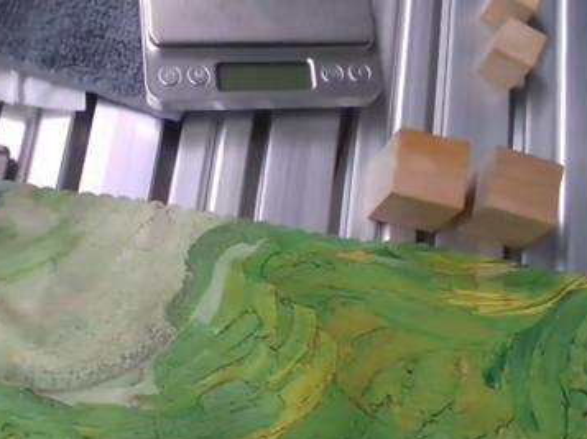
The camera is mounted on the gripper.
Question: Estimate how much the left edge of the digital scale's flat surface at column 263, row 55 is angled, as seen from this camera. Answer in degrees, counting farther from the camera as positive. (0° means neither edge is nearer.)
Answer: -11

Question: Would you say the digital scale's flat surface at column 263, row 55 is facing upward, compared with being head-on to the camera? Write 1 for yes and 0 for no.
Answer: 1

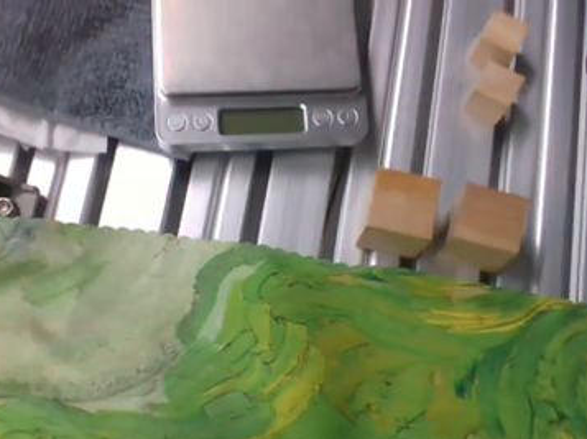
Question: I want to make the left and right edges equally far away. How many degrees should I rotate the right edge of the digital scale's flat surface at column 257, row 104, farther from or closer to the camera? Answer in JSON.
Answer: {"turn": "closer", "degrees": 4}

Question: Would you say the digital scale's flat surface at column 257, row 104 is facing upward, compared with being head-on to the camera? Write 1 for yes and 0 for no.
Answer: 1

